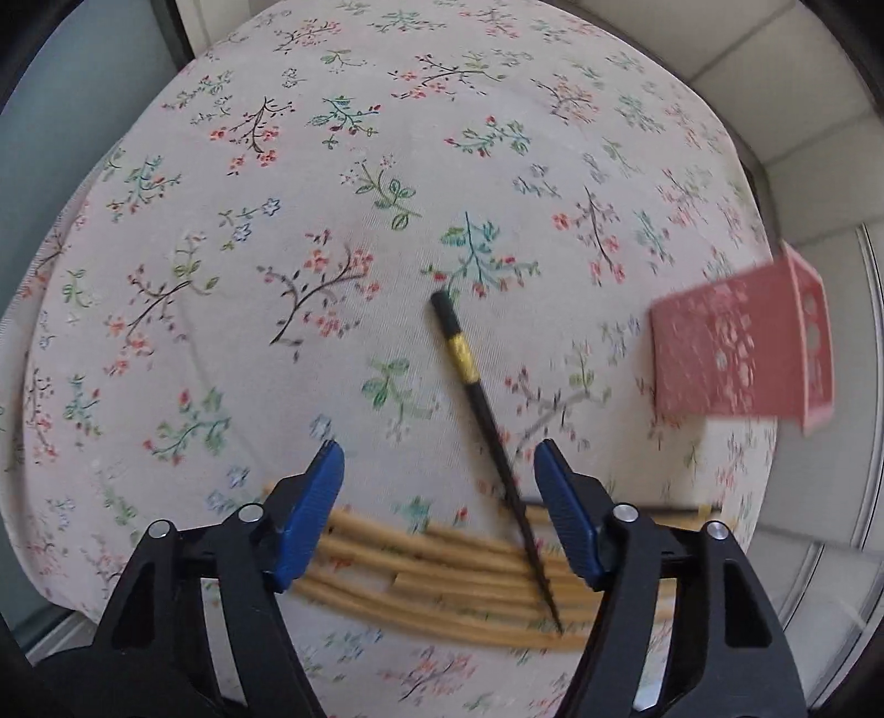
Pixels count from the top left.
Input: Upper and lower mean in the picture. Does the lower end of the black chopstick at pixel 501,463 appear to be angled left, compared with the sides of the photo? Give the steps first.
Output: Ends: lower 559,634; upper 437,291
Result: no
